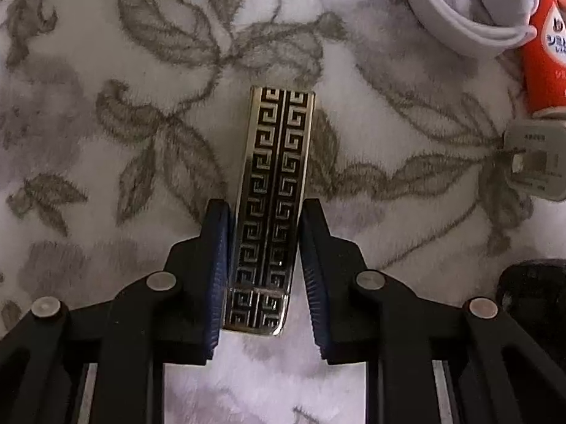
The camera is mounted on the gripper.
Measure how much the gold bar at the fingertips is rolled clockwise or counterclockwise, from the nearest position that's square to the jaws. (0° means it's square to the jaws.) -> 8 deg CW
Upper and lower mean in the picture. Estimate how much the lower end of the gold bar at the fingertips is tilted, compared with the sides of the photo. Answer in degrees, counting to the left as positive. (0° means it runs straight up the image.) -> 8
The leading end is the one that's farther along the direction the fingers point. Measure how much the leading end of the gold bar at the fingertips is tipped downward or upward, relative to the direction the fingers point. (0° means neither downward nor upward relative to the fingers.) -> 67 deg up
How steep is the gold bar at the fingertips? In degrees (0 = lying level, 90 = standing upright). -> 3 deg
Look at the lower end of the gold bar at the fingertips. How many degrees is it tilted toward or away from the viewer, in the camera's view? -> 7 deg away
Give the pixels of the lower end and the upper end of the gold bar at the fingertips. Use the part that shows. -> column 252, row 333 and column 285, row 89
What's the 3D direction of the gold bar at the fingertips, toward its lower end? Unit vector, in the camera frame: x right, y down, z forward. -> [-0.13, 0.99, 0.11]
